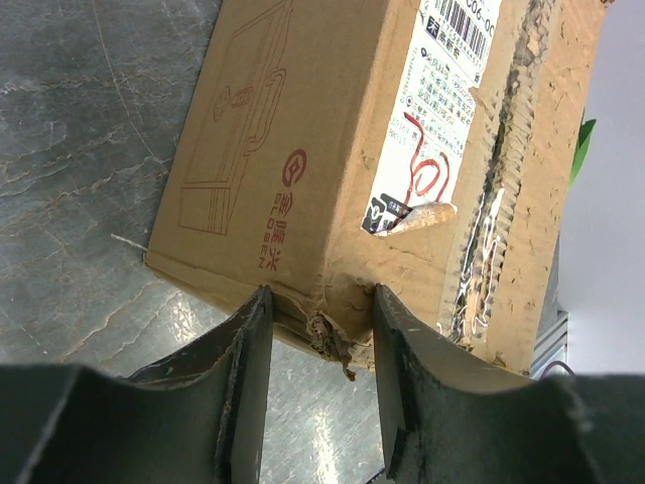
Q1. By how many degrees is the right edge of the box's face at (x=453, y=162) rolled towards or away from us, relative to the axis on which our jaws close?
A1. 39 degrees away from us.

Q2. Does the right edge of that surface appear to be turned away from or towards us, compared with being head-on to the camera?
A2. Away from us.

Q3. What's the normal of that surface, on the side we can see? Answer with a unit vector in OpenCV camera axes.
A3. x=0.62, y=0.10, z=-0.78

